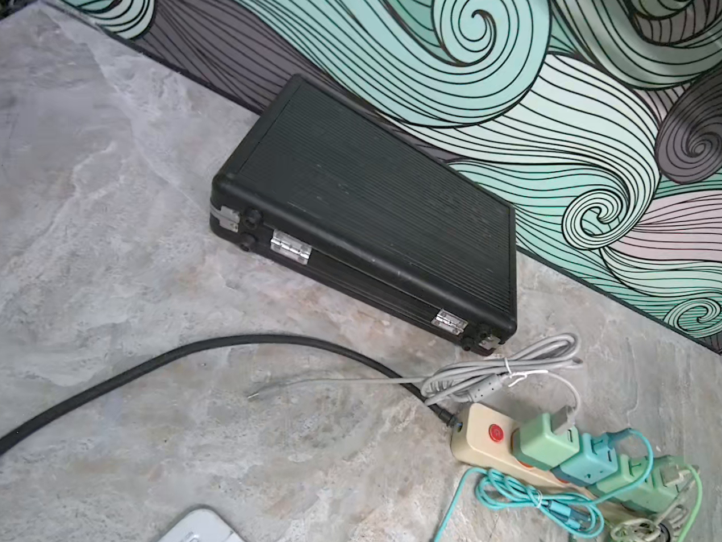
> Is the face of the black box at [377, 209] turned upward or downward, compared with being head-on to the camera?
upward
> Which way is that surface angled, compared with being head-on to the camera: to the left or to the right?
to the right
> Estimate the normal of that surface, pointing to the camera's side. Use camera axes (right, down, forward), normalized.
x=0.32, y=-0.61, z=-0.72
